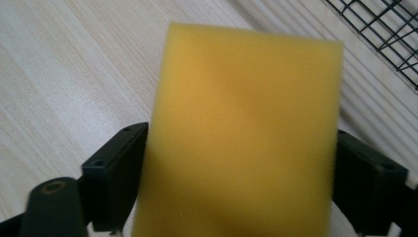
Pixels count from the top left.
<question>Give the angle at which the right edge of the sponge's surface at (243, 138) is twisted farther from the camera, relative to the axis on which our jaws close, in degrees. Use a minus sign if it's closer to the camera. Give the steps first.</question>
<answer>Normal (right, down, forward): x=-0.04, y=-0.02, z=-1.00
Line between the fingertips: x=1.00, y=0.01, z=0.01
Result: -3</answer>
